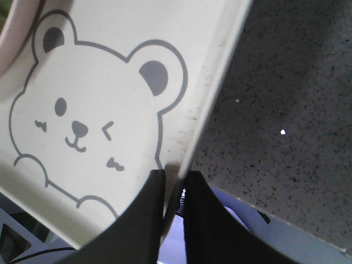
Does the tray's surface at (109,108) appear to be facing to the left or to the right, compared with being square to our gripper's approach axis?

Left

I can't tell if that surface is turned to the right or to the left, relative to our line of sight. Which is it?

Left

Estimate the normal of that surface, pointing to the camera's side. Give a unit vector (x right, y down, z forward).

[-0.38, 0.06, -0.93]

